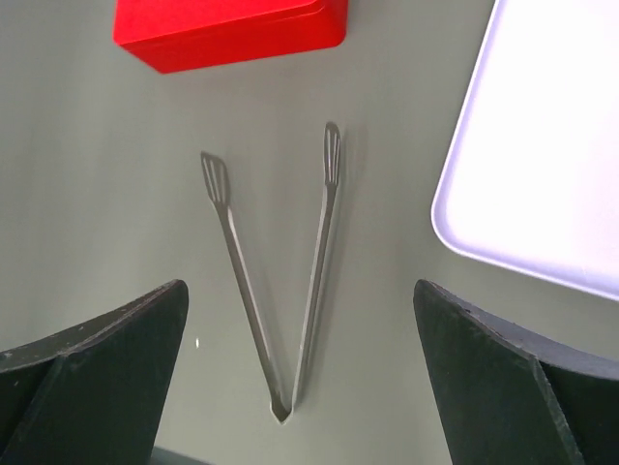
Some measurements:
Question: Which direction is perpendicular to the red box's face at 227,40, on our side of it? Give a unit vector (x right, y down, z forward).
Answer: x=-0.10, y=0.99, z=-0.08

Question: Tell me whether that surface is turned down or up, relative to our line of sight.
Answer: Down

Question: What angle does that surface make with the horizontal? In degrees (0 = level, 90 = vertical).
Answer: 90 degrees

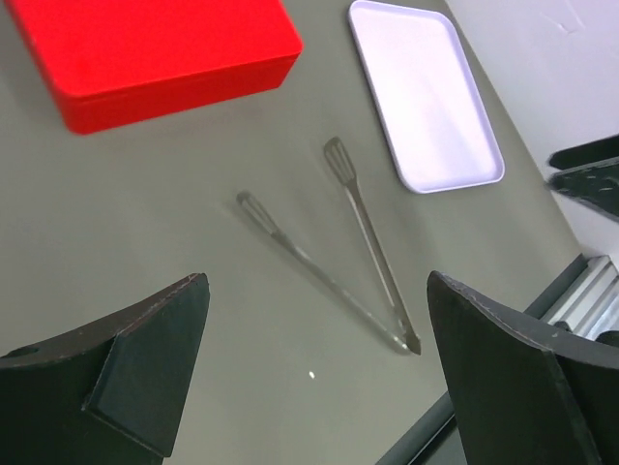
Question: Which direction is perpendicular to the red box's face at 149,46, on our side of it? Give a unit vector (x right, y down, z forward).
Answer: x=0.42, y=-0.25, z=-0.87

